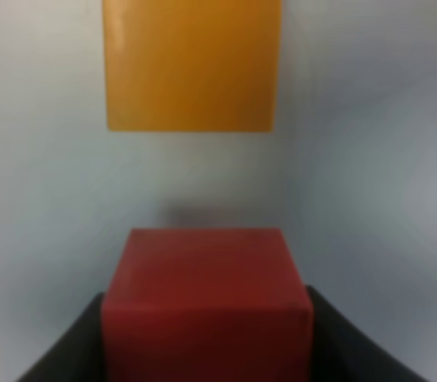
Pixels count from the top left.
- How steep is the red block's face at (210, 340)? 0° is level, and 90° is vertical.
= 5°.
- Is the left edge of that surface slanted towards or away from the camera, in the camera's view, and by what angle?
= 4° towards.
